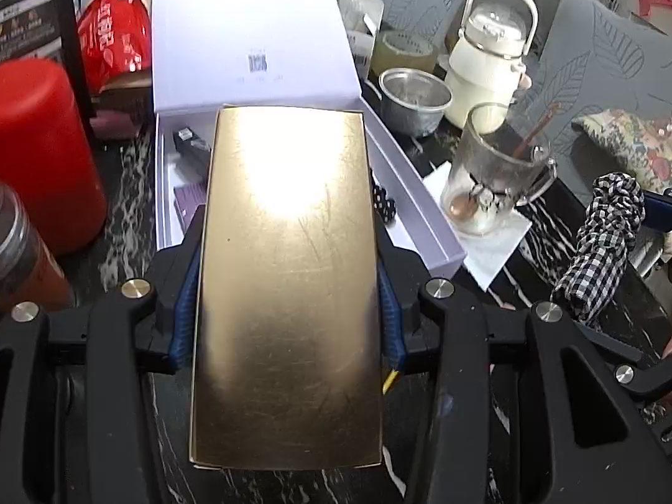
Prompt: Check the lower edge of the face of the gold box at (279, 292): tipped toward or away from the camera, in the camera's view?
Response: Toward the camera

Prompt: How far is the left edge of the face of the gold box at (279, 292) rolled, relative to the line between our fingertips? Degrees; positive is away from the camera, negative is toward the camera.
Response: -2

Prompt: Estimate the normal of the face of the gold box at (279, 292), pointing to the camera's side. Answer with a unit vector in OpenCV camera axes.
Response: [0.18, -0.26, -0.95]

